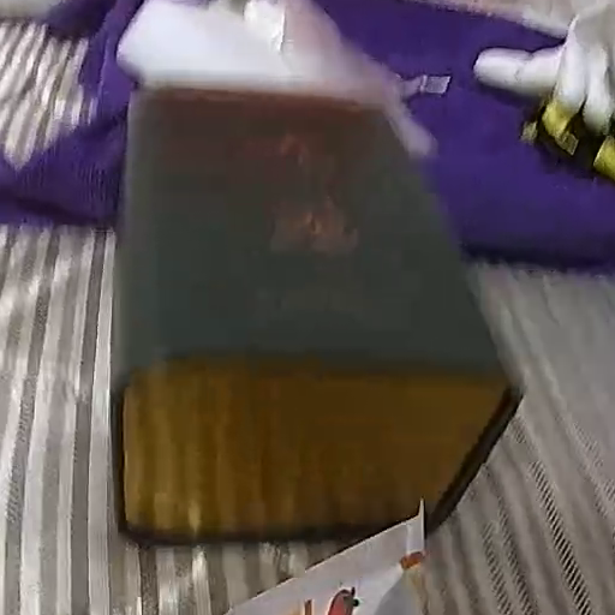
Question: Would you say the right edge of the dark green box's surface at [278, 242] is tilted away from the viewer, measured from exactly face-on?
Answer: Yes.

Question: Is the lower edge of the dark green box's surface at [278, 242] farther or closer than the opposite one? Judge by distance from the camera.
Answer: Closer.

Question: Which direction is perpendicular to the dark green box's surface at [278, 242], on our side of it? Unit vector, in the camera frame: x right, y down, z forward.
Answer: x=0.18, y=-0.74, z=-0.65

